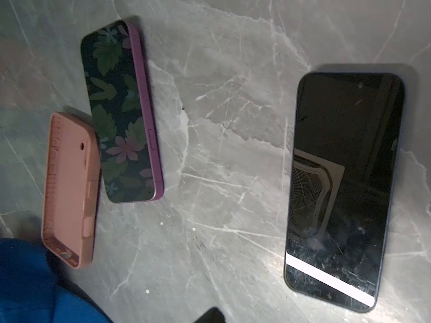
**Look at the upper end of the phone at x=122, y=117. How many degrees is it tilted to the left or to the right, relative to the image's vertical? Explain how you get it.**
Ends: upper x=103, y=14; lower x=137, y=202
Result: left by 10 degrees

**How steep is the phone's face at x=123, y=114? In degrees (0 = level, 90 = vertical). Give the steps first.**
Normal (right, down, forward): x=-0.68, y=0.03, z=-0.73
Up: x=-0.70, y=0.00, z=-0.71
Result: 3 degrees

